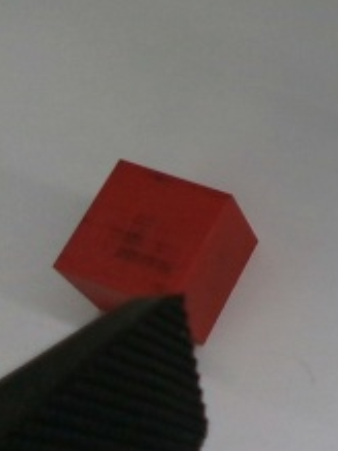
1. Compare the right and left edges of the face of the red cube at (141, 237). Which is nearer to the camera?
The right edge
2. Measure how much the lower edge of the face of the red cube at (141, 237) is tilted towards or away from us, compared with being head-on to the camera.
21 degrees towards us
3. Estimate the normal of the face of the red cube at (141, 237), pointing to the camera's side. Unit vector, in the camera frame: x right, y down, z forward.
[-0.25, -0.35, -0.90]
